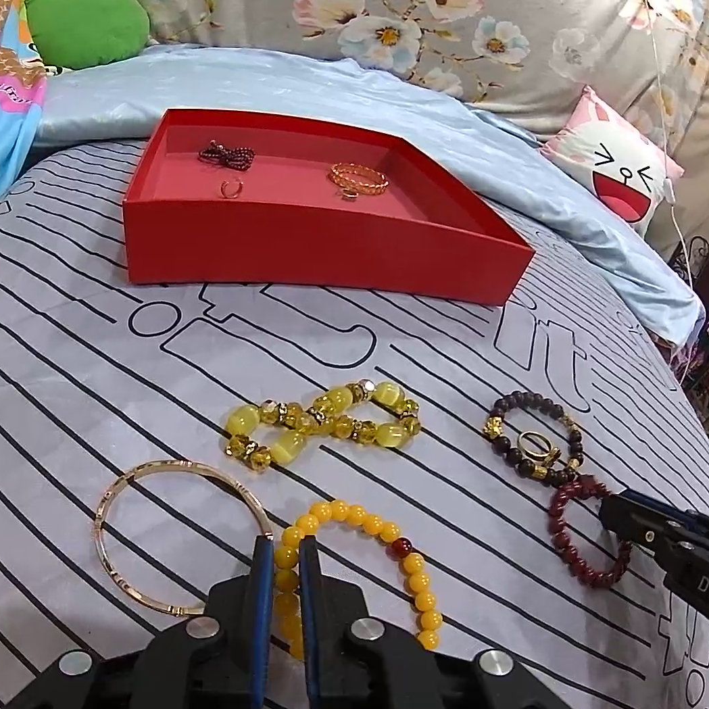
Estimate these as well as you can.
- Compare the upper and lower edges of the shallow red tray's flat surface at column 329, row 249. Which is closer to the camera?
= upper
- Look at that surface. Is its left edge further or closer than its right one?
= closer
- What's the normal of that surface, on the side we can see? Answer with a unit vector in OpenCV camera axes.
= x=0.24, y=0.74, z=-0.63
